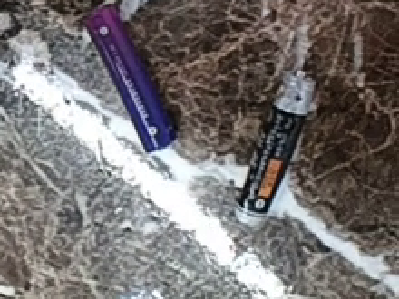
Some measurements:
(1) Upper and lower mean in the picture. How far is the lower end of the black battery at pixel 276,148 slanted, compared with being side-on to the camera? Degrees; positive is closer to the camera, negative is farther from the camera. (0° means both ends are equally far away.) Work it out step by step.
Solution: Ends: lower 245,220; upper 303,73
Axis, upper to lower (right, down, forward): [-0.35, 0.90, 0.27]
Result: -14
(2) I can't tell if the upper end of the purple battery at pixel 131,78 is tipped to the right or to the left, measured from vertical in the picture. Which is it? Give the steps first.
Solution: Ends: upper 96,10; lower 163,147
Result: left
